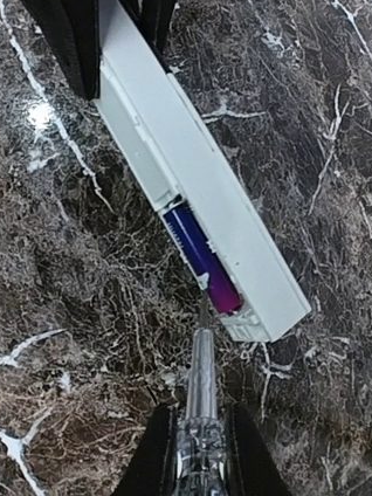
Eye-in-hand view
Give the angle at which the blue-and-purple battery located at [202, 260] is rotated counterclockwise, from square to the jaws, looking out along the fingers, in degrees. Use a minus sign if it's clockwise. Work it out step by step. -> Ends: upper [172, 207]; lower [233, 312]
Axis, lower to upper (right, down, forward): (-0.50, -0.86, 0.03)
Fingers: (0.04, -0.50, 0.86)
Result: 34
